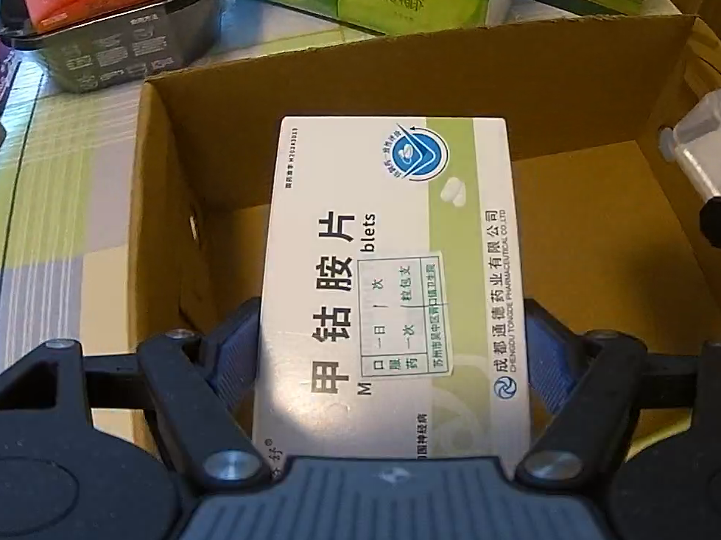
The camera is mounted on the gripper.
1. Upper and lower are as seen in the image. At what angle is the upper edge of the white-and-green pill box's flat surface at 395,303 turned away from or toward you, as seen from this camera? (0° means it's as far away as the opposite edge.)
away by 14°
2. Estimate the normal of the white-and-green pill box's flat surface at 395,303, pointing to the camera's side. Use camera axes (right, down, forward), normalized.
(-0.05, -0.31, -0.95)
